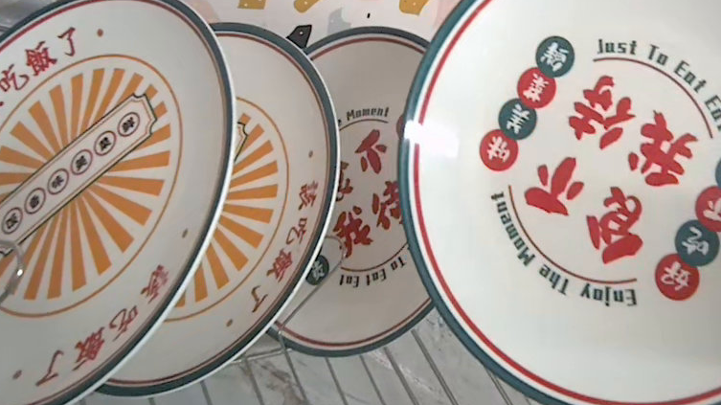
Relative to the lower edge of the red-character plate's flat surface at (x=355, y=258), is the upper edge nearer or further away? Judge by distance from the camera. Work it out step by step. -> Normal (right, down, forward): x=-0.34, y=-0.25, z=-0.91
Result: Further away
